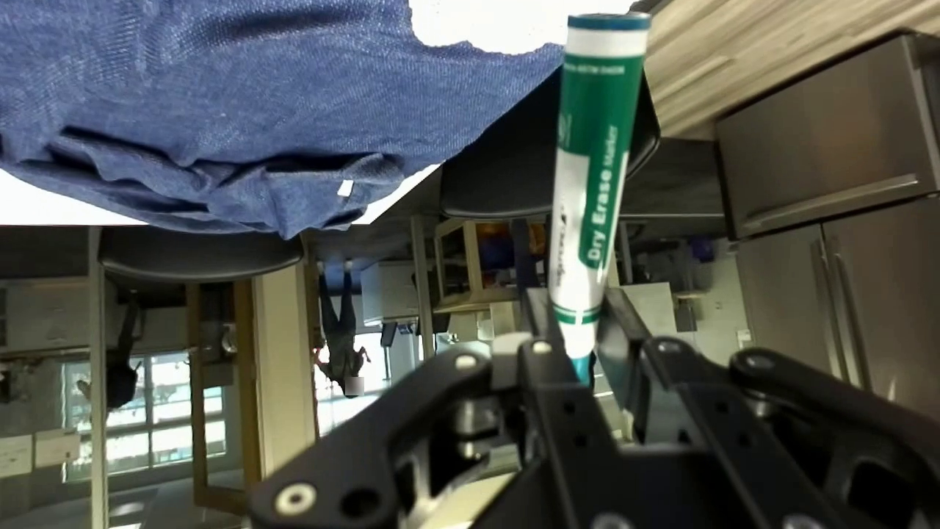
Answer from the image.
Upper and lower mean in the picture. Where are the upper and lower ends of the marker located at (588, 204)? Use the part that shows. (609, 12) and (569, 380)
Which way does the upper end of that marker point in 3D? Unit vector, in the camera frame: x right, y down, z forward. x=-0.02, y=-0.84, z=-0.53
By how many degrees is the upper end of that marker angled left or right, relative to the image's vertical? Right by 6 degrees.
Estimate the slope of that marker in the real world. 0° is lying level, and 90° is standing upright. 50 degrees.
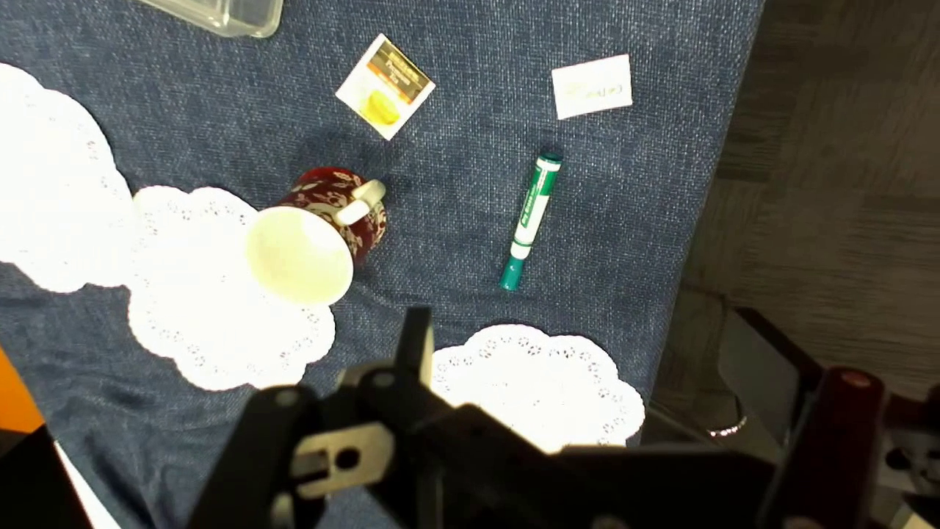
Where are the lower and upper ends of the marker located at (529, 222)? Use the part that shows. (506, 289) and (552, 153)
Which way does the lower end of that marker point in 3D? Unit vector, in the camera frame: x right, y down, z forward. x=-0.22, y=0.80, z=0.56
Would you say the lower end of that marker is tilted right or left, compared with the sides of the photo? Left.
